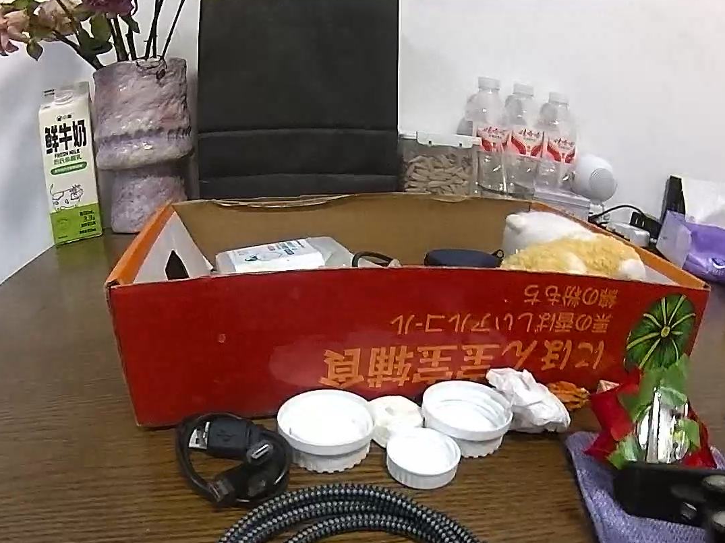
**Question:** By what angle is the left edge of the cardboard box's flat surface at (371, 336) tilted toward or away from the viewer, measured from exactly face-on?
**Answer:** 15° toward.

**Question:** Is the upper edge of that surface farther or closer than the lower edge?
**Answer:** Closer.

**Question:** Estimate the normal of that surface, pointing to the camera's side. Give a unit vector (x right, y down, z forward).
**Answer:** (0.22, 0.35, -0.91)

